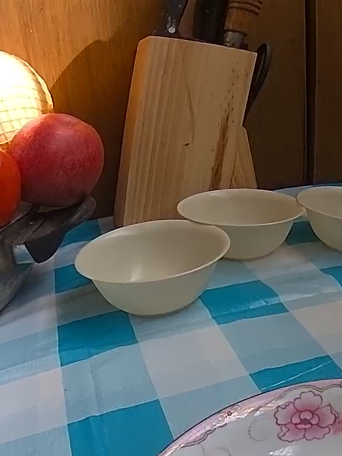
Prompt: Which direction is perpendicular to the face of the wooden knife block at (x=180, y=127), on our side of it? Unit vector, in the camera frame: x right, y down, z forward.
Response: (0.22, 0.31, -0.92)

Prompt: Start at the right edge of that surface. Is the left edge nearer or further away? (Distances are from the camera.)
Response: Nearer.

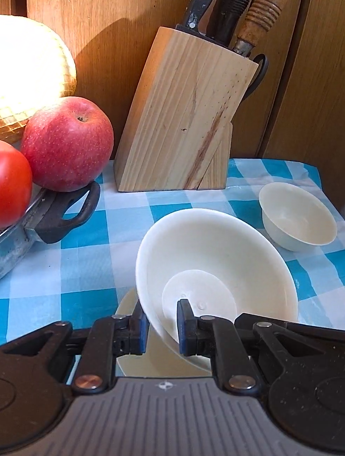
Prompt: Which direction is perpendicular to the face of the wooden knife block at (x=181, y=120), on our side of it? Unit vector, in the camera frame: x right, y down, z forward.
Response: (0.23, 0.71, -0.66)

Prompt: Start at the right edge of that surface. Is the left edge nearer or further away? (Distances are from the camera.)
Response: Nearer.

